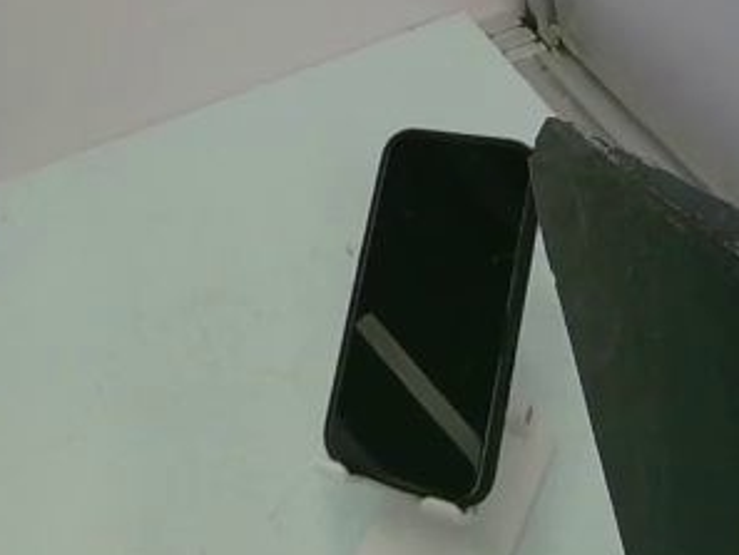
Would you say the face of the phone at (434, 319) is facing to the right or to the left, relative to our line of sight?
left
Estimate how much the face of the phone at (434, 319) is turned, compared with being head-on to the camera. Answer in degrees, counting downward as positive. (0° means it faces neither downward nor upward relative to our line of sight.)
-6
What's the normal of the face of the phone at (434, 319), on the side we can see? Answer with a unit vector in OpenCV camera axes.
x=-0.40, y=-0.13, z=-0.90
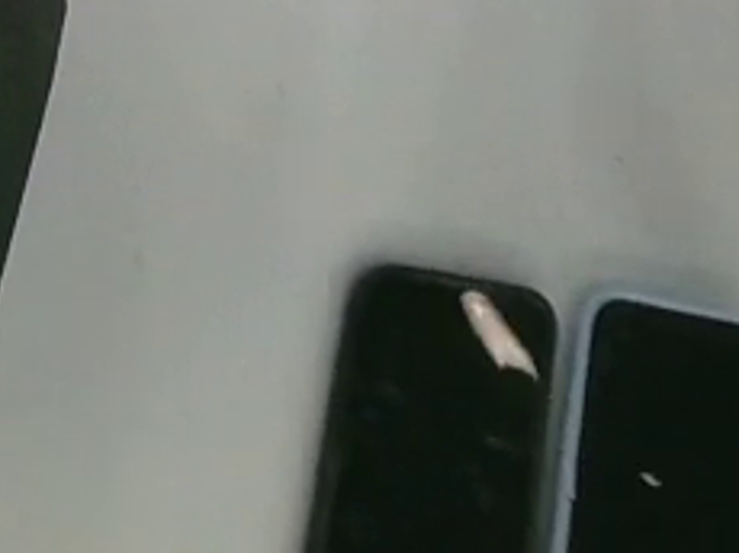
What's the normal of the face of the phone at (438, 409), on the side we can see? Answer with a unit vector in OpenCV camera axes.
x=0.21, y=-0.06, z=-0.97
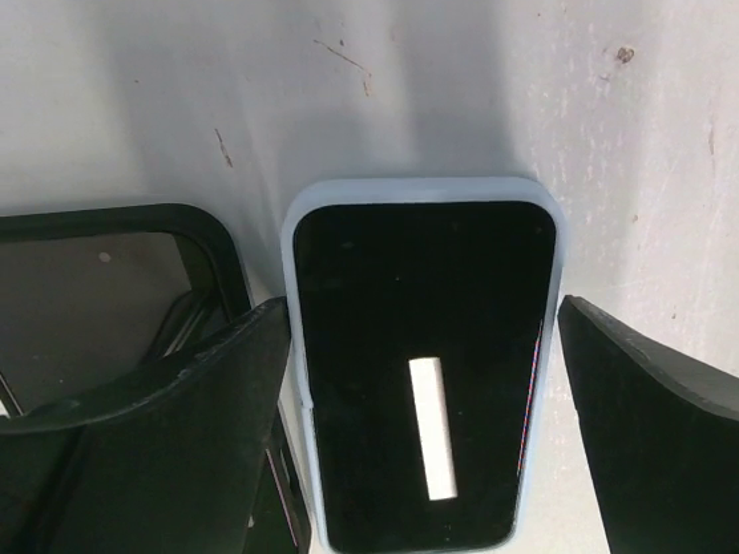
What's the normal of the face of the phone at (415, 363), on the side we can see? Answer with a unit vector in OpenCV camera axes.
x=-0.02, y=0.50, z=-0.86
